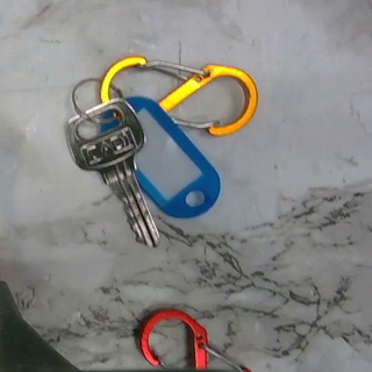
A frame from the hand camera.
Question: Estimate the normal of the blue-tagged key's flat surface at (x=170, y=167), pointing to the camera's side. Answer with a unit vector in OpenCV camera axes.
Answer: [0.16, 0.25, -0.95]

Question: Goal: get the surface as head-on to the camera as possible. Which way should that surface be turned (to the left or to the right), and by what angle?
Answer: turn it 8° left

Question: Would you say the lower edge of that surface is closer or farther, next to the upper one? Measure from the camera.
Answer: farther

